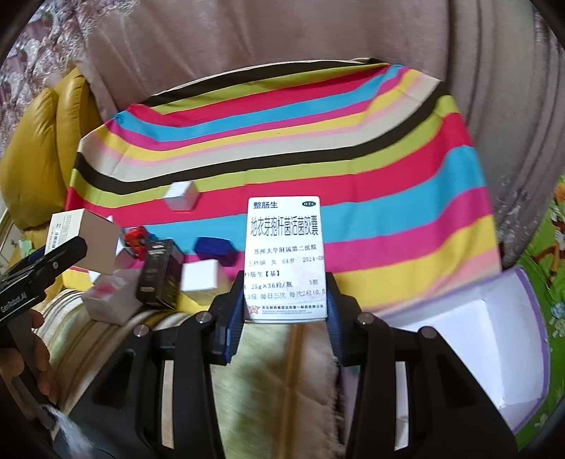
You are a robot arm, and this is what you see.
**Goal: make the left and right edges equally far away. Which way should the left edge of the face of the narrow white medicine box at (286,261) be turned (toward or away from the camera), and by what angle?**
turn it toward the camera by 4 degrees

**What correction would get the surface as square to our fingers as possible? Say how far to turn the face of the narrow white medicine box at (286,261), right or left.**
turn it right by 5 degrees

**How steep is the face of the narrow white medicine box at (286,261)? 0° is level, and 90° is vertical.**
18 degrees

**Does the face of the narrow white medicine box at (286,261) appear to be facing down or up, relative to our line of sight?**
up

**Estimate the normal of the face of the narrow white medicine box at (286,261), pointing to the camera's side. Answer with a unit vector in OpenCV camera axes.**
[-0.08, -0.36, -0.93]

